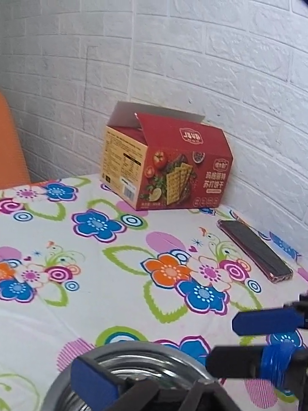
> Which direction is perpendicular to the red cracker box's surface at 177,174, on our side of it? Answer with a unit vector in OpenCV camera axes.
x=0.58, y=0.45, z=-0.68
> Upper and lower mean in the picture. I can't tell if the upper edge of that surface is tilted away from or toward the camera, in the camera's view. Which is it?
toward the camera
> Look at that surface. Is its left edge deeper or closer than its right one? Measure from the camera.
closer
